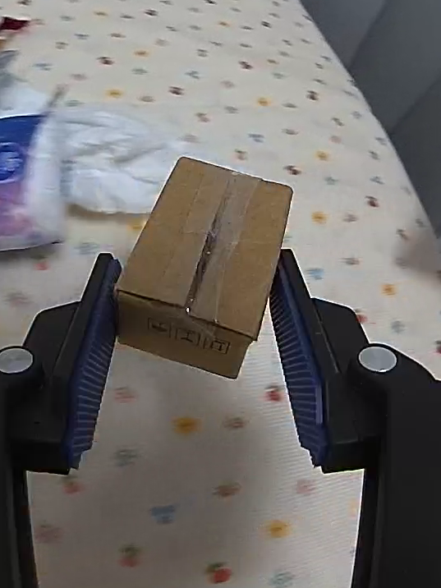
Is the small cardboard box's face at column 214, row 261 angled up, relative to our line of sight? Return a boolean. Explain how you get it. Normal (right, down, forward): (0.22, -0.42, -0.88)
Result: True
